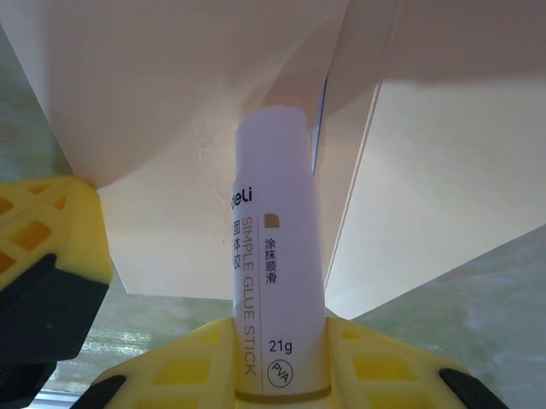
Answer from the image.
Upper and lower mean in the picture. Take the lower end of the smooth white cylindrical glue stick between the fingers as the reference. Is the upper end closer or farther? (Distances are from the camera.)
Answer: Farther.
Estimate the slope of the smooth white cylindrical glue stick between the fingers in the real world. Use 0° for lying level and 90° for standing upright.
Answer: 60°.
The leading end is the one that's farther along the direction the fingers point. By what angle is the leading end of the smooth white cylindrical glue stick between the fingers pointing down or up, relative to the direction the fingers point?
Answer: 48° up.
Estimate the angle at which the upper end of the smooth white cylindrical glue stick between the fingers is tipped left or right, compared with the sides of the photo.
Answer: 1° left.
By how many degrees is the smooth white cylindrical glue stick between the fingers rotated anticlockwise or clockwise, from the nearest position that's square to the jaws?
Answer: 0°.
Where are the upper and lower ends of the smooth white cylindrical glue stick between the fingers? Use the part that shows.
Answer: x=273, y=106 and x=279, y=401
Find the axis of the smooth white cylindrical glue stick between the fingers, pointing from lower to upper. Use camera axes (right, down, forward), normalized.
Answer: (-0.02, -0.96, 0.30)
